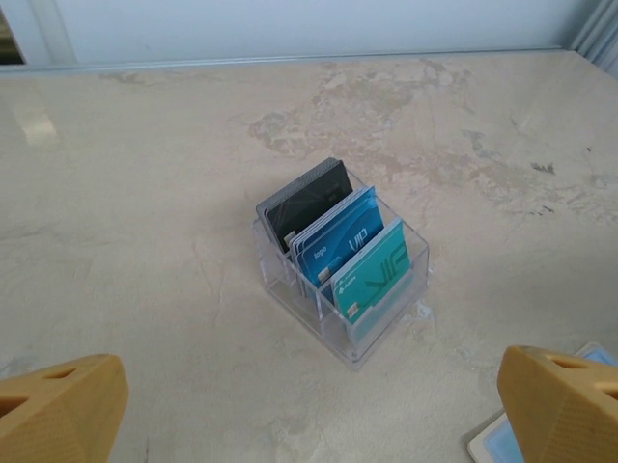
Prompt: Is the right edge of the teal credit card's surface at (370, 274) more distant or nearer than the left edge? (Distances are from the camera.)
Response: More distant

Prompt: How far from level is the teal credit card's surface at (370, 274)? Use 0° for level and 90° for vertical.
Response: 54 degrees

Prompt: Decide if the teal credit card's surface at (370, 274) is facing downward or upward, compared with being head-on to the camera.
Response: Downward

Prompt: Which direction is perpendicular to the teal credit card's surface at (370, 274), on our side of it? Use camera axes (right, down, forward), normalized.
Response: [0.68, 0.12, -0.73]

